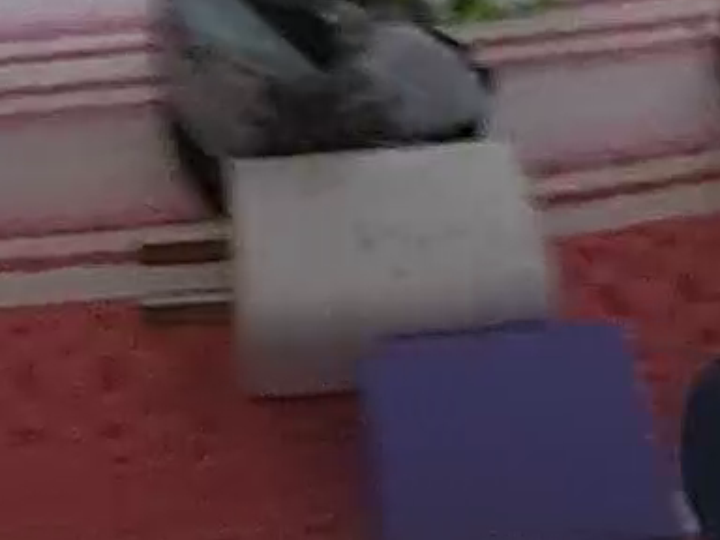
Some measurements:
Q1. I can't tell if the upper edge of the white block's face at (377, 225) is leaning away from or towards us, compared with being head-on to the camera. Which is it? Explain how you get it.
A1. Normal (right, down, forward): x=0.04, y=-0.64, z=-0.76
Result: away

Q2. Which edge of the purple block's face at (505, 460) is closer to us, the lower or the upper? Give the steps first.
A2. Normal (right, down, forward): x=0.05, y=-0.63, z=-0.77
Result: lower

